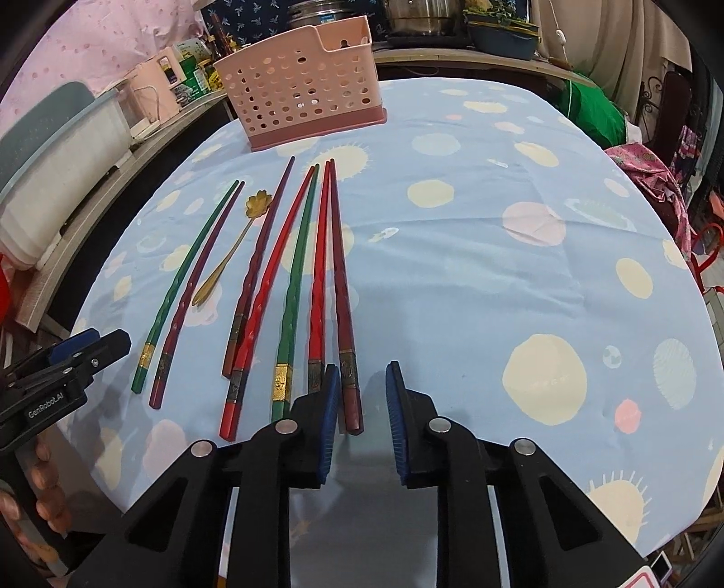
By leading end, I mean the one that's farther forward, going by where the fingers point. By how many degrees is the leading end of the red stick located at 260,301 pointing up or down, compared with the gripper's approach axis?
up by 43 degrees
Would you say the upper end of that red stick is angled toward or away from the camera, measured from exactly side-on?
away
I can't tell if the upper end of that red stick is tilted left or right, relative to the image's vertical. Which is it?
right
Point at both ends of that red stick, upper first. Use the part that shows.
313,166 and 226,440
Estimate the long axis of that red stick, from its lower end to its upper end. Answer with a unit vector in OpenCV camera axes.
(0.10, -0.83, 0.55)
